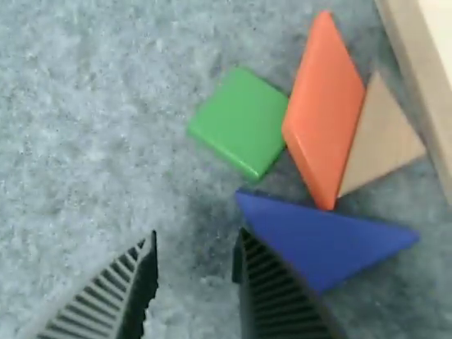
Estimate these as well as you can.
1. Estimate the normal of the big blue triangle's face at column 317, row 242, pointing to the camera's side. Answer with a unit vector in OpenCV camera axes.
x=-0.15, y=-0.20, z=-0.97
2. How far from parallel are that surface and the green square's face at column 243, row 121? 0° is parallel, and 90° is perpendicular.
6 degrees
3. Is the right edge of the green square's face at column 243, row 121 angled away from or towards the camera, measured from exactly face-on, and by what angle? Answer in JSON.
{"direction": "towards", "degrees": 1}
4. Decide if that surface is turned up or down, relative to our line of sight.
Up
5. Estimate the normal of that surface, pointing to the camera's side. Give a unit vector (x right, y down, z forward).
x=-0.05, y=-0.25, z=-0.97
